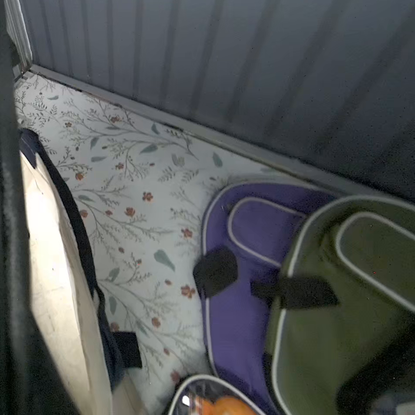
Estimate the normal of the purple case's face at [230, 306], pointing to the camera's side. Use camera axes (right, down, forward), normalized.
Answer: x=-0.06, y=-0.49, z=-0.87
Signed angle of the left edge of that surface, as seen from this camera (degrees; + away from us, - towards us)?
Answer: 0
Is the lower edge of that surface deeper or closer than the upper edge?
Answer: Closer.
